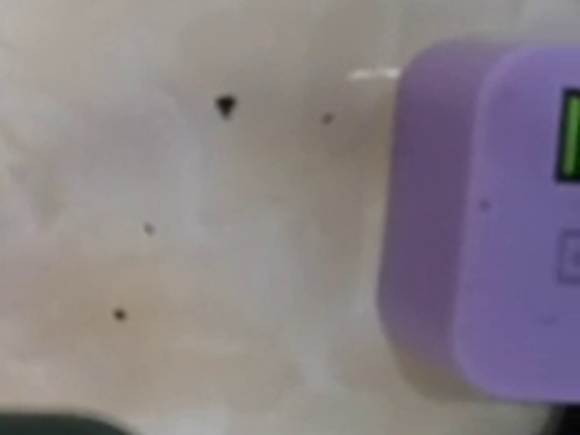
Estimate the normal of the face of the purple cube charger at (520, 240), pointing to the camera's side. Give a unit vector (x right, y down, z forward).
x=0.25, y=0.10, z=-0.96
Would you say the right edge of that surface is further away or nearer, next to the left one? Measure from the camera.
Further away.
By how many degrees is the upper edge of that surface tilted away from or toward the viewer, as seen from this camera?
Toward by 7 deg.
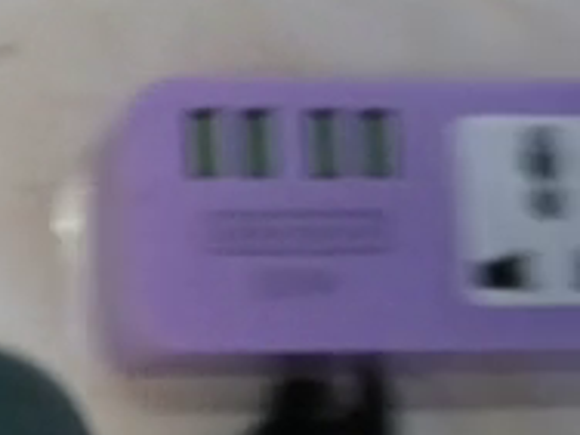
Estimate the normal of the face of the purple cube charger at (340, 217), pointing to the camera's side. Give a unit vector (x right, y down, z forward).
x=0.29, y=-0.21, z=-0.93
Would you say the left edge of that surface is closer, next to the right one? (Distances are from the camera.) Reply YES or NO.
YES
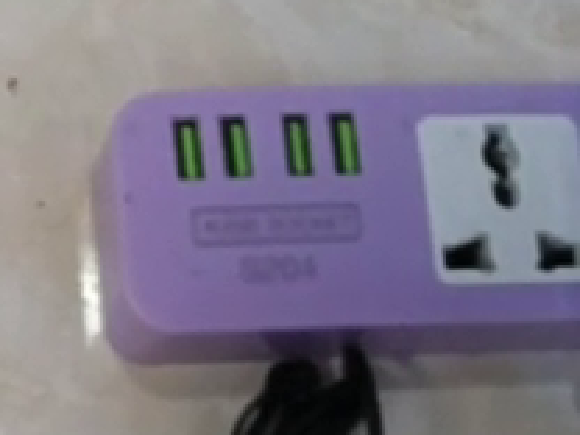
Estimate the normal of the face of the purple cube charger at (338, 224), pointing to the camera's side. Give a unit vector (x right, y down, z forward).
x=0.24, y=-0.29, z=-0.93
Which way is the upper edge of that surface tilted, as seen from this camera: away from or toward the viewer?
Away.
